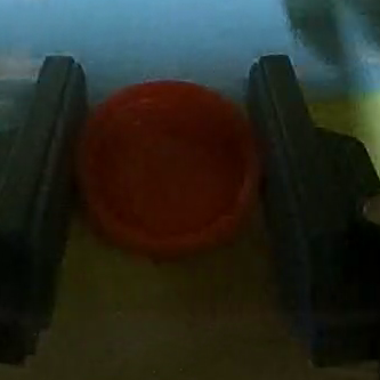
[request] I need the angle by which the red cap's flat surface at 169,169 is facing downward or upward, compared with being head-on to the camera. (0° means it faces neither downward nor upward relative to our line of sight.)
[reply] 9° up.
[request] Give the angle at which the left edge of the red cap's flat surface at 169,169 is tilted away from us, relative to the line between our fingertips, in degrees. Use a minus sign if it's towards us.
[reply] -2
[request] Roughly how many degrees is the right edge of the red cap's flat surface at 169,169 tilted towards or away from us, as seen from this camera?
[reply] 3° away.
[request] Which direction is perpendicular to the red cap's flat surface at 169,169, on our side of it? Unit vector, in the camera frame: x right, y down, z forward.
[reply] (0.08, -0.13, -0.99)
